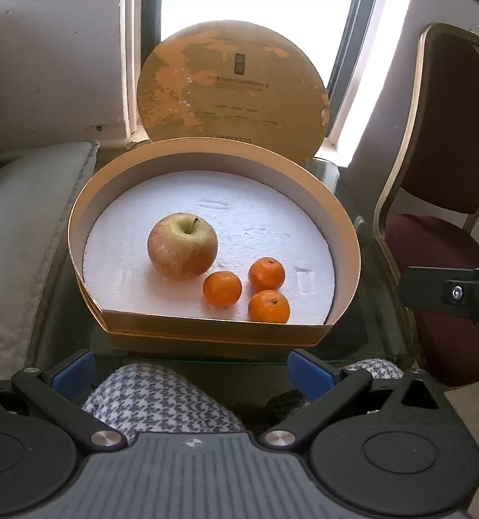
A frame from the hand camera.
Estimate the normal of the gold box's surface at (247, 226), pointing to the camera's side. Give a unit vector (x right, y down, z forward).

[0.18, -0.61, -0.77]

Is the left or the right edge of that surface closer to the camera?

Left.

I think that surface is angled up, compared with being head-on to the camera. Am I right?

Yes.

